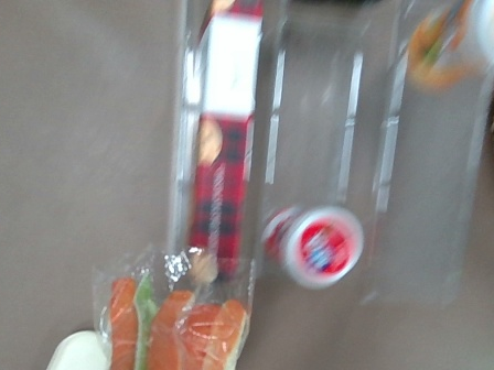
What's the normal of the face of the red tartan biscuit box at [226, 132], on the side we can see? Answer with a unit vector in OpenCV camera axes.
(0.22, 0.02, -0.98)
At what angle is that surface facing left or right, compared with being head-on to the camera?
Right by 10°
